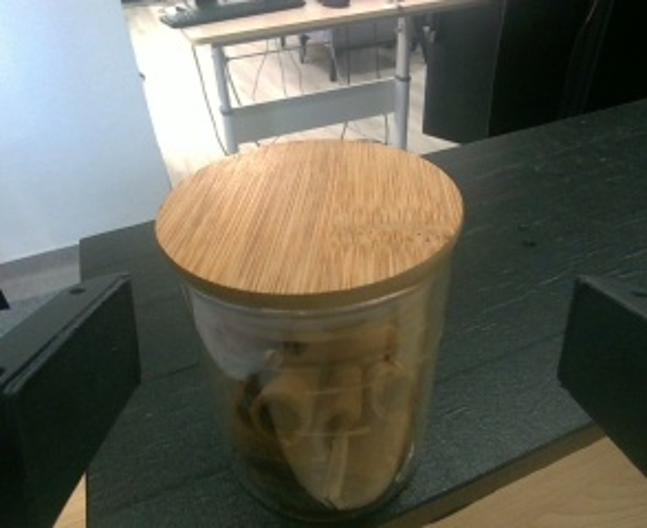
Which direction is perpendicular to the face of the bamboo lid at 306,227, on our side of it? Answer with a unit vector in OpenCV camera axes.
[-0.04, -0.80, -0.60]
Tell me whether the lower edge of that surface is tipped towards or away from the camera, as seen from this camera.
Towards
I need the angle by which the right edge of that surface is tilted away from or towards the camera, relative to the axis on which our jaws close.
4° towards
